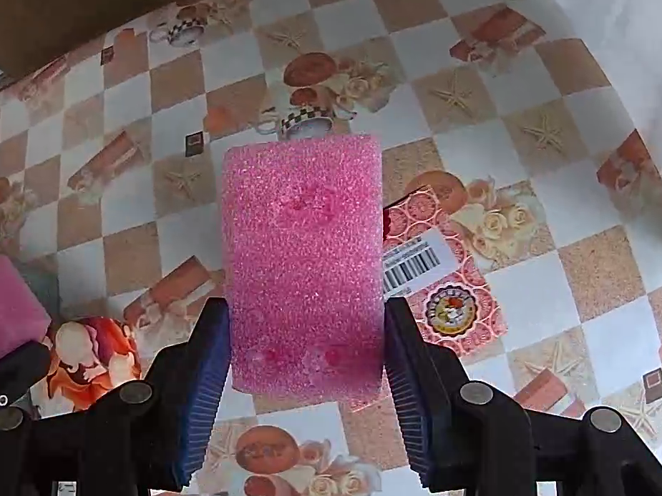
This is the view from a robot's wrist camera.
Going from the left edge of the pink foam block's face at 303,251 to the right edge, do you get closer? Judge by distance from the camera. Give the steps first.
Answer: Normal (right, down, forward): (-0.13, 0.02, -0.99)
Result: Yes.
